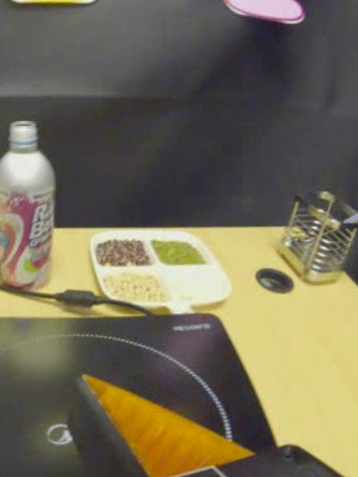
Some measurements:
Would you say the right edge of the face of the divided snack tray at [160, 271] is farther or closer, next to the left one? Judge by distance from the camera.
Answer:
farther
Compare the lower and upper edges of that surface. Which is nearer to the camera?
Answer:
lower
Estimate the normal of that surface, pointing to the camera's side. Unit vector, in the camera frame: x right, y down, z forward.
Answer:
(0.19, -0.84, -0.50)
